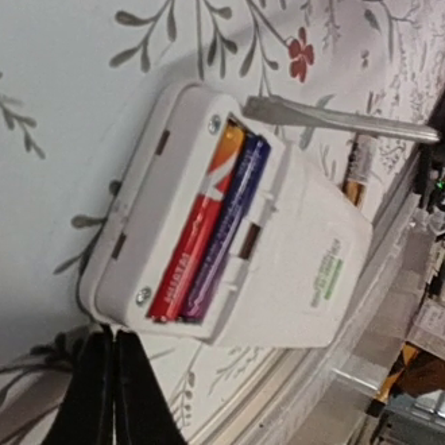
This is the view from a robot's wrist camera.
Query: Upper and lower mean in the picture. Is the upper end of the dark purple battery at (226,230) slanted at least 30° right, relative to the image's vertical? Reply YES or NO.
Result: NO
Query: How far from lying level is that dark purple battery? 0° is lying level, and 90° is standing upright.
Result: 0°.
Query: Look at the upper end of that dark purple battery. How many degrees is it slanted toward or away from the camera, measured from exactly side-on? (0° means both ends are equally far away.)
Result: 1° away.
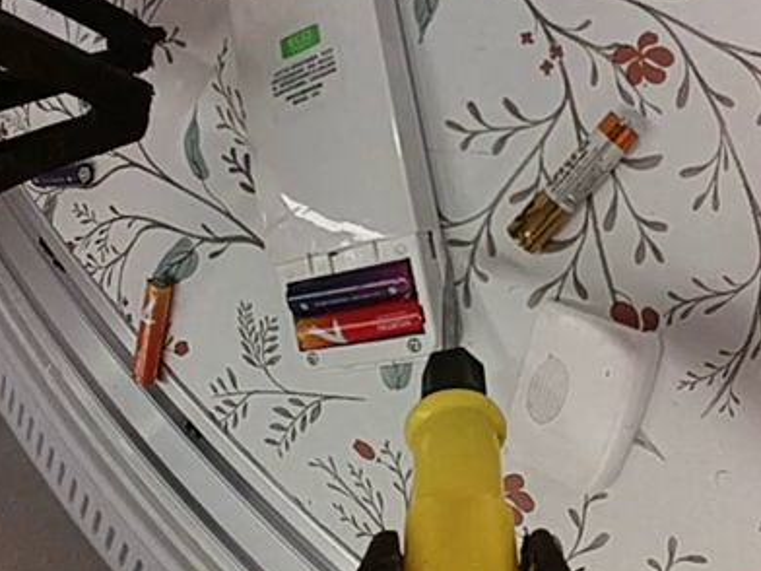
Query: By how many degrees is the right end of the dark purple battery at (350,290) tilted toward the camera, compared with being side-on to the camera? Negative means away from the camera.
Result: 33
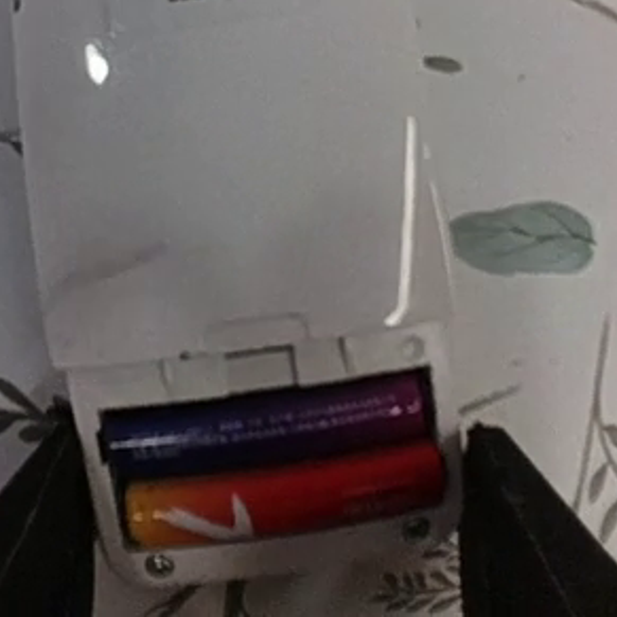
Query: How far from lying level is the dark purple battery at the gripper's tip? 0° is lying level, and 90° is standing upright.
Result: 0°.
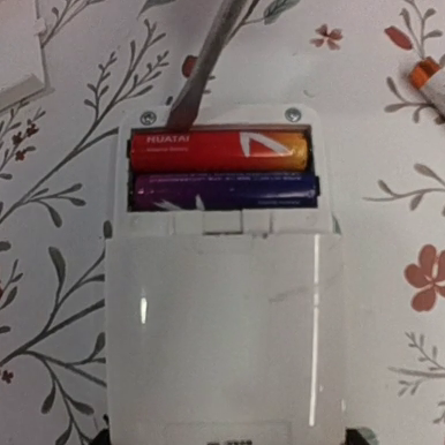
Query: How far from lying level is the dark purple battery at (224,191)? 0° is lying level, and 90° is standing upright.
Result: 1°.
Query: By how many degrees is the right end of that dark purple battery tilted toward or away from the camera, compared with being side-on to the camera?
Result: 0°.
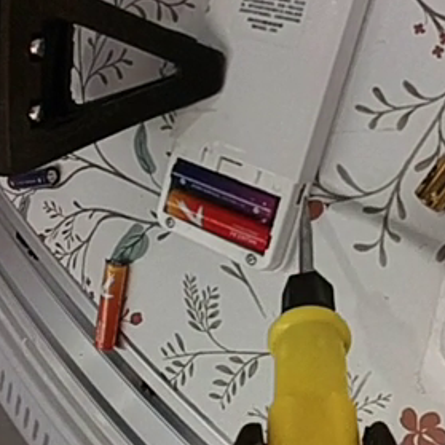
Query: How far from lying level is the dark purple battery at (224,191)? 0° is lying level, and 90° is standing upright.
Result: 8°.
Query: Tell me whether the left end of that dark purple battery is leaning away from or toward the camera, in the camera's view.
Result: Away.
